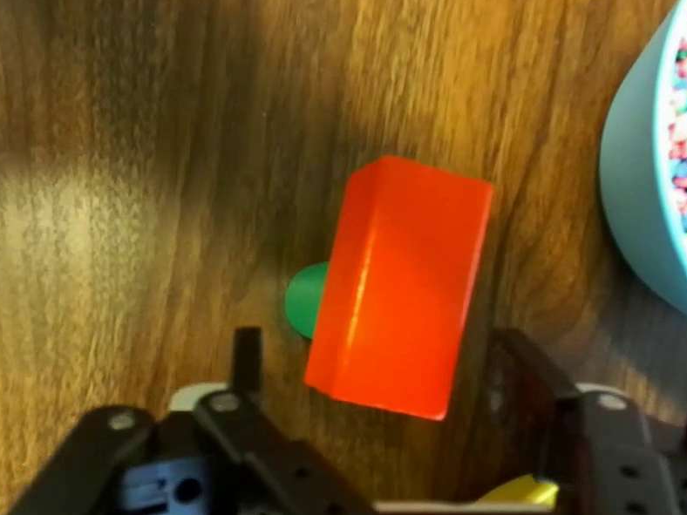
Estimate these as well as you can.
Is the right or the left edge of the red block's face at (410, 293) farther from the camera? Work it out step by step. Normal (right, down, forward): [0.25, -0.03, -0.97]
Result: Right.
